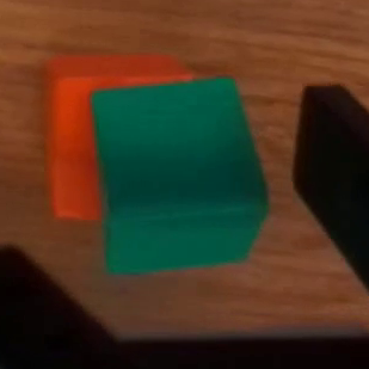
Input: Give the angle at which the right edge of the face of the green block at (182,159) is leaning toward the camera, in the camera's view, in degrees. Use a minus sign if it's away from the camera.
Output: -4
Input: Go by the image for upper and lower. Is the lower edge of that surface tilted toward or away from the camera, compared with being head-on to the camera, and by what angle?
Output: Toward by 29 degrees
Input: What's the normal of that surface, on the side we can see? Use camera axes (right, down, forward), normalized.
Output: x=0.06, y=-0.46, z=-0.88
